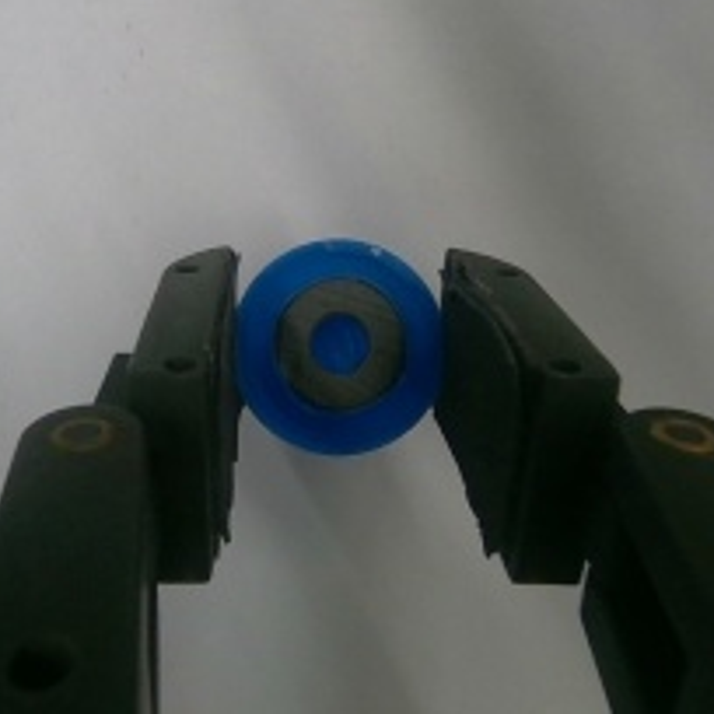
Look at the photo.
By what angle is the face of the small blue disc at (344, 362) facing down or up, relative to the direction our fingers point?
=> Up by 14 deg.
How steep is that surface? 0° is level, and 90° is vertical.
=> 8 deg.
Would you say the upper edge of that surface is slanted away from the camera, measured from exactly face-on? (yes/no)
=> No.
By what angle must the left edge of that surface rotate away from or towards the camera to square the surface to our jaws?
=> Turn it towards the camera by 1 deg.
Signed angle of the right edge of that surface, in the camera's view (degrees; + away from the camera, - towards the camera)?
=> 4
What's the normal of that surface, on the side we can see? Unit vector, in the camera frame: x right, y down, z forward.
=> [0.09, 0.14, -0.99]
